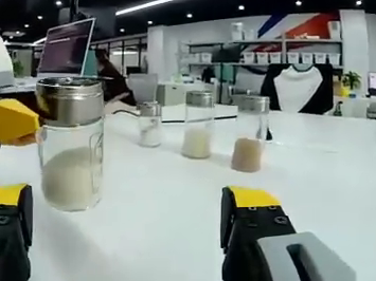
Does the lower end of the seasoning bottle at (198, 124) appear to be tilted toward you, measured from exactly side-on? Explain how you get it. Ends: lower (194, 158); upper (201, 90)
Axis, upper to lower (right, down, forward): [-0.10, 0.96, 0.26]
Result: no
